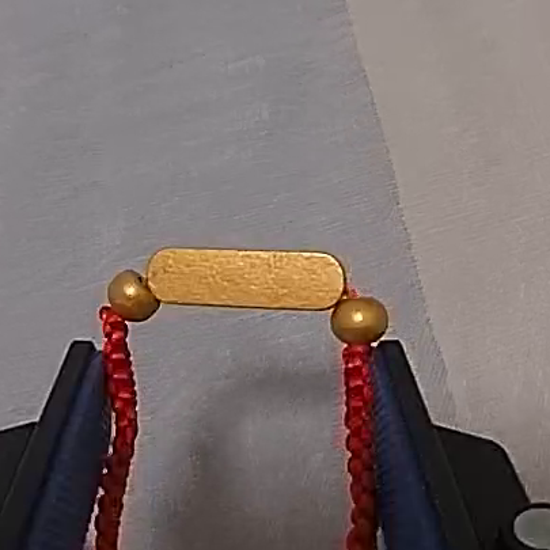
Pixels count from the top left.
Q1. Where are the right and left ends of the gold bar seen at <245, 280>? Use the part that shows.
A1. <347, 283> and <143, 276>

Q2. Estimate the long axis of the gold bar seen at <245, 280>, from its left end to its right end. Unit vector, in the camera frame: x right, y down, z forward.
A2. (0.99, 0.03, -0.10)

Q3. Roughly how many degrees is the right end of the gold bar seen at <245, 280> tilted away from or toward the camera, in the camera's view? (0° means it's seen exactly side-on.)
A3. toward by 8°

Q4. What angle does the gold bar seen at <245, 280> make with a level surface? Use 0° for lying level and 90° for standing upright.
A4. 0°

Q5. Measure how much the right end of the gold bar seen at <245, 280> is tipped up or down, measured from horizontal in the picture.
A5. down by 2°

